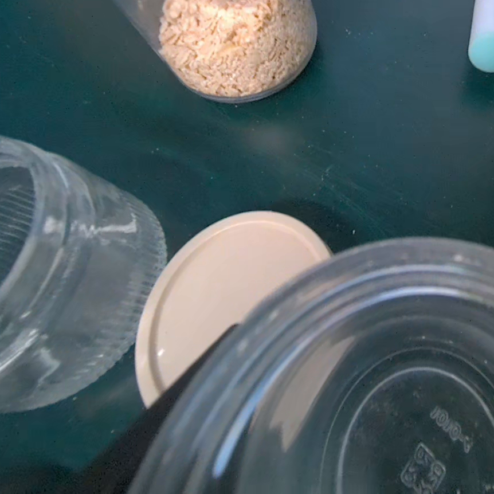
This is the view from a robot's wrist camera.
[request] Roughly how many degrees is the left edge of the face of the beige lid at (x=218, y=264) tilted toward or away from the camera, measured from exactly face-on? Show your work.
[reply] Normal (right, down, forward): x=-0.42, y=-0.24, z=-0.88
Result: away from the camera by 29 degrees
